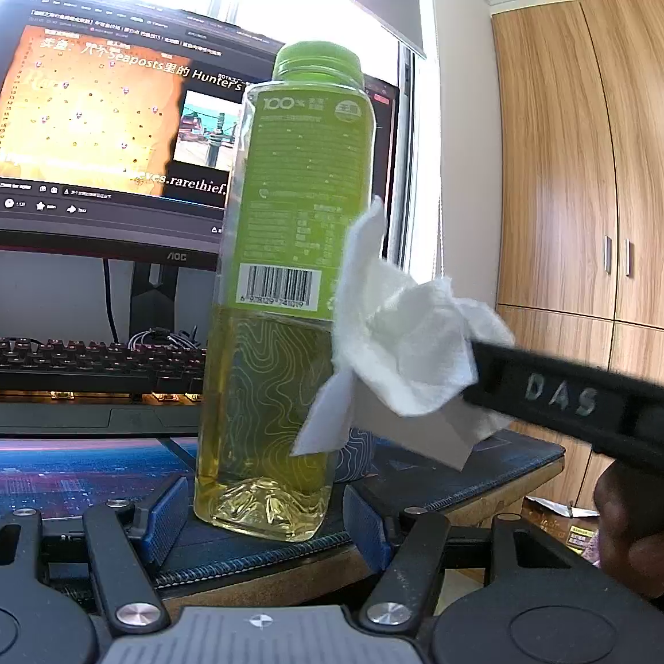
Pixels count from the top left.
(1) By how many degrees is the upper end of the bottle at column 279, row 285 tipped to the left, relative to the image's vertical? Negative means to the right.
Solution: -10
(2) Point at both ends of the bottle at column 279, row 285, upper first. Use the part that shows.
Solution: column 323, row 41 and column 235, row 533
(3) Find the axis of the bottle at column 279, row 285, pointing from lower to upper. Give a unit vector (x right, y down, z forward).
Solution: [0.19, -0.98, -0.04]
